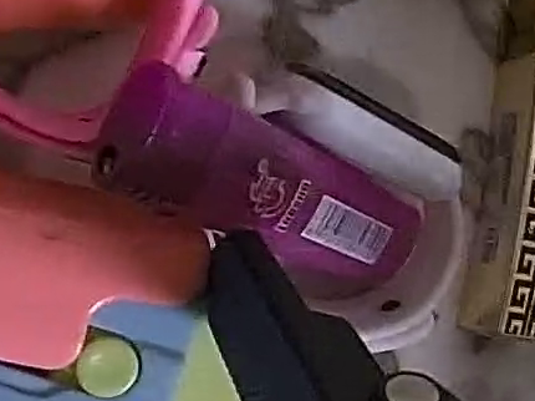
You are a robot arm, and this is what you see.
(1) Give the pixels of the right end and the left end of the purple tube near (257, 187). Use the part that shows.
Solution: (402, 268) and (111, 106)
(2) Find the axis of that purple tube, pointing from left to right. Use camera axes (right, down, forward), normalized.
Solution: (0.59, 0.32, 0.74)
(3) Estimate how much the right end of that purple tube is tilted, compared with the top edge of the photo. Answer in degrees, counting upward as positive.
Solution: -29
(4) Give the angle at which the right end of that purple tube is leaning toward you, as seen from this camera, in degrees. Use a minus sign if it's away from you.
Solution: -50
